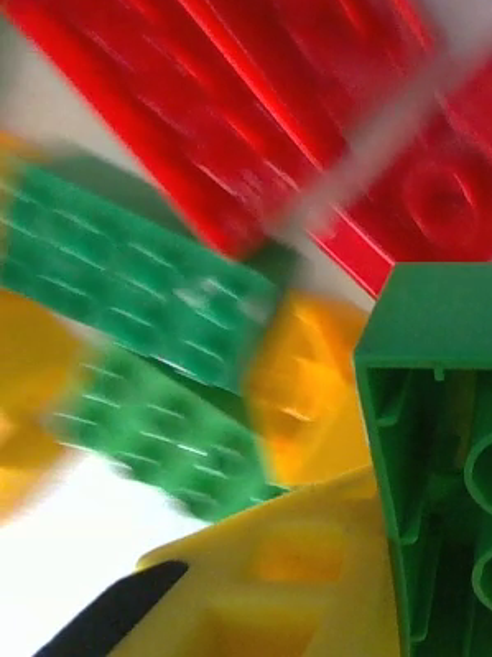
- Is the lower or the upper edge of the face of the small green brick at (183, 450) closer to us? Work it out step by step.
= Normal (right, down, forward): (-0.44, 0.34, -0.83)
Result: upper
